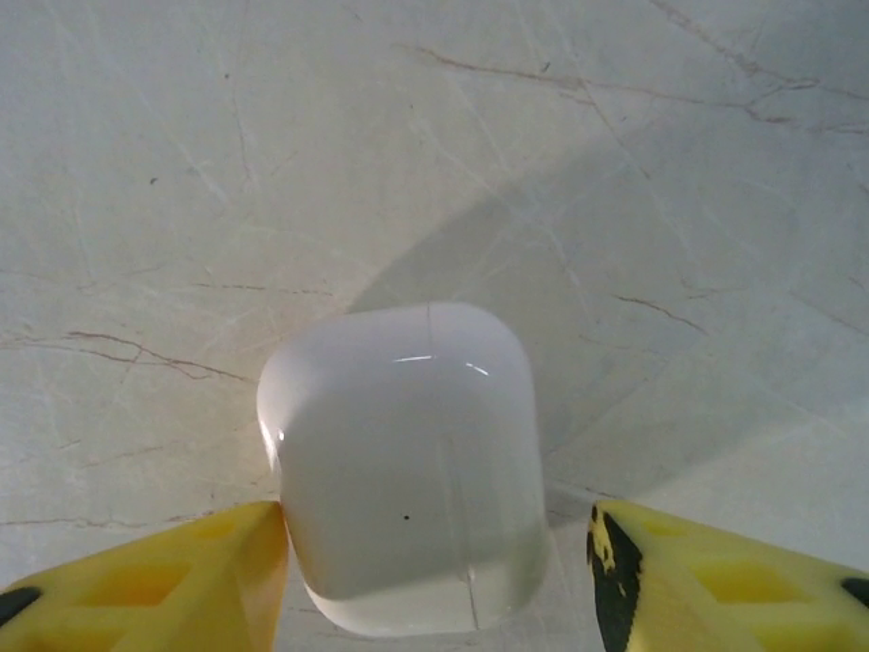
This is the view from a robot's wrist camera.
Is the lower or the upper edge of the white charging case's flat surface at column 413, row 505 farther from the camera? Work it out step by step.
Normal (right, down, forward): (0.07, 0.24, -0.97)
Result: lower
